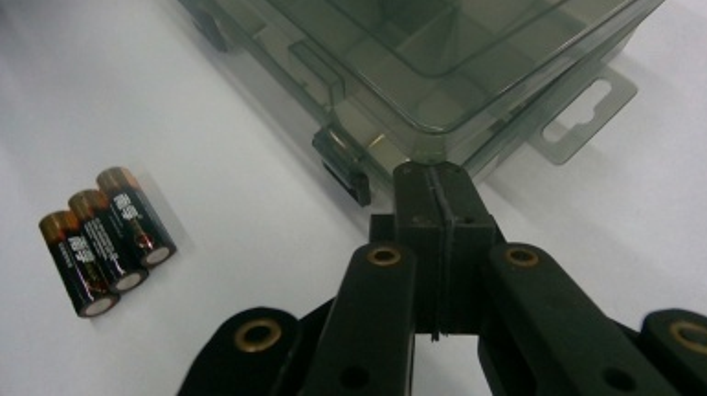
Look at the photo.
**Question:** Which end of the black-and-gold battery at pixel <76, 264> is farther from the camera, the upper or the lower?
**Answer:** The upper end.

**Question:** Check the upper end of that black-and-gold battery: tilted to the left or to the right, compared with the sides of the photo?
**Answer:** To the left.

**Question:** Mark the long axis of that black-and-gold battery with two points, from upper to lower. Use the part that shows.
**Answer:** <53, 213> and <100, 314>

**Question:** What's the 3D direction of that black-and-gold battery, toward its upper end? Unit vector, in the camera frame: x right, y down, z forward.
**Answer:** (-0.60, -0.71, 0.36)

